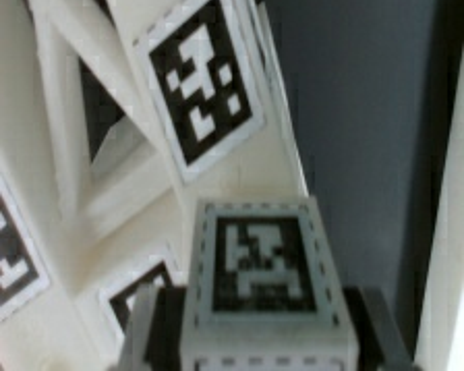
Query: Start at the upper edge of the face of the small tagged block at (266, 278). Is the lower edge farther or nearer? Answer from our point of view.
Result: nearer
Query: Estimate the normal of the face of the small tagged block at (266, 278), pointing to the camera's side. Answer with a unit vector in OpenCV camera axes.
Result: x=0.01, y=-0.89, z=-0.46
